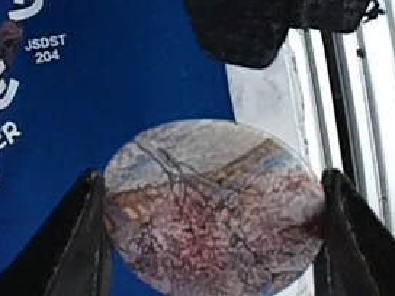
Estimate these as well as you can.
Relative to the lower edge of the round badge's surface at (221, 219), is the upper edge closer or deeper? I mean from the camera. closer
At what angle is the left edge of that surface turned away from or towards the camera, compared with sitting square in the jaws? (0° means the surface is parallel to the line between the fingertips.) away by 6°
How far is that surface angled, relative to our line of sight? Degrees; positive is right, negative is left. -6
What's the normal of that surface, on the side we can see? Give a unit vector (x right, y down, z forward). [-0.14, 0.36, -0.92]
